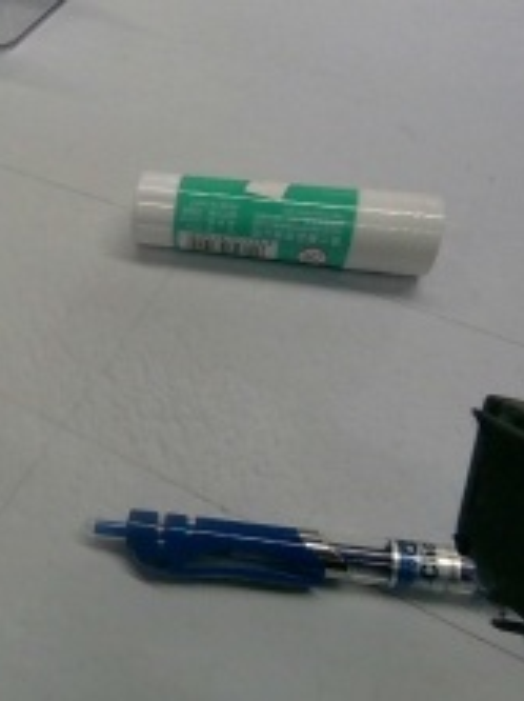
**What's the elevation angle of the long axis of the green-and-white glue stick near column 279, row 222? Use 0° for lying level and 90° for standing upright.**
0°

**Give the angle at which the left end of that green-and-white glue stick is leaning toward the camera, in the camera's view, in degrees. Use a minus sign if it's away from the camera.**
1

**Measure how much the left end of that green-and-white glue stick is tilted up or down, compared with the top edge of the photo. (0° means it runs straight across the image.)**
6° up

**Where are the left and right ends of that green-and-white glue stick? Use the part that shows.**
column 133, row 206 and column 442, row 241

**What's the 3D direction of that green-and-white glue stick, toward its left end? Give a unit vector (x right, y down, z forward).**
(-0.99, -0.17, -0.02)

